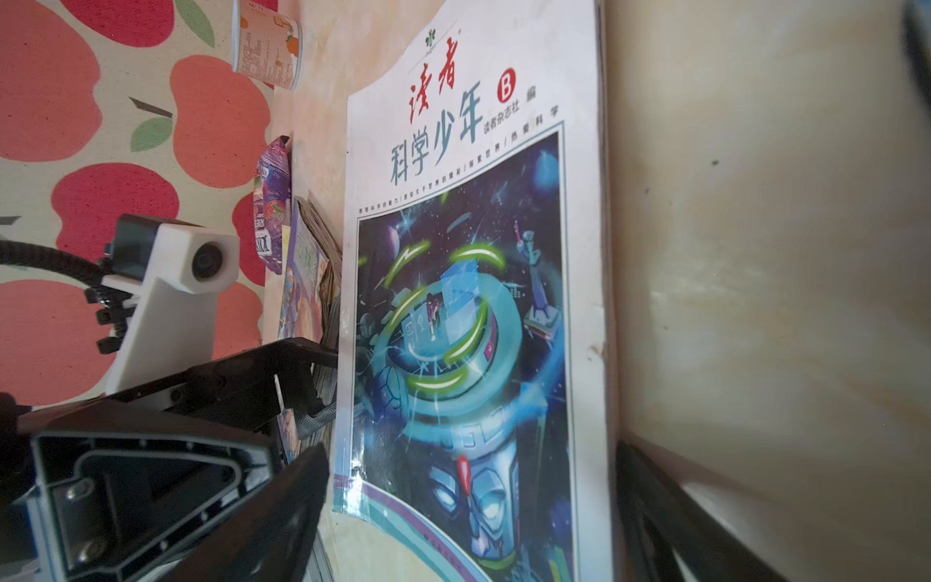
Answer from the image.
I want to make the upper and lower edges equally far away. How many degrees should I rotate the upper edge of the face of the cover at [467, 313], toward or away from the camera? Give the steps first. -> Normal (right, down, forward): [-0.74, -0.04, -0.67]
Result: 0 degrees
